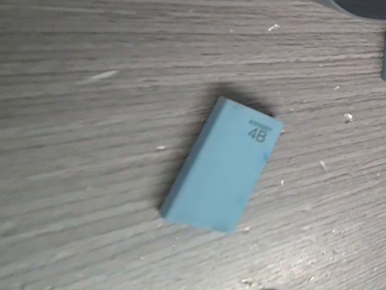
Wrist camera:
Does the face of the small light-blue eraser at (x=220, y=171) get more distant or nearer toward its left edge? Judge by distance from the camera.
Nearer
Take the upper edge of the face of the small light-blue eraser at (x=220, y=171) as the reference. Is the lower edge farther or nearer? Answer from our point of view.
Farther
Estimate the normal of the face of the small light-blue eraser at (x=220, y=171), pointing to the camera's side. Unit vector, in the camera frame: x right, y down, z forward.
(0.27, 0.21, -0.94)
